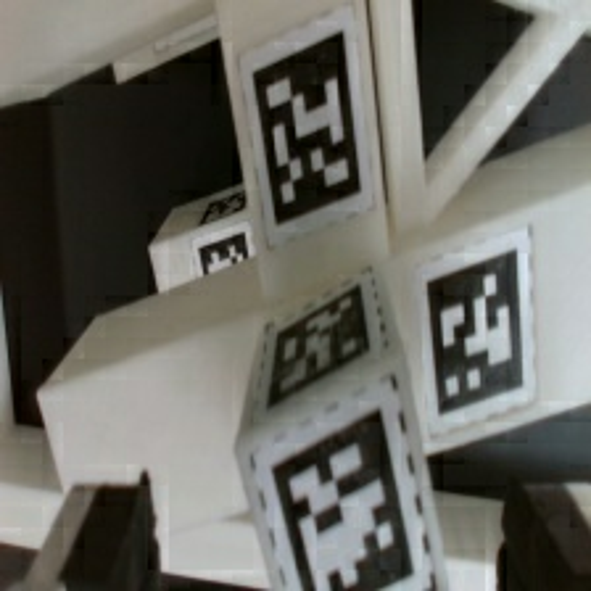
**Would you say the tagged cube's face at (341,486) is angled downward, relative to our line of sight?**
yes

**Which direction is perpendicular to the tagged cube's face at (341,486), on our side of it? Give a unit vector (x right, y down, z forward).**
x=-0.05, y=0.33, z=-0.94

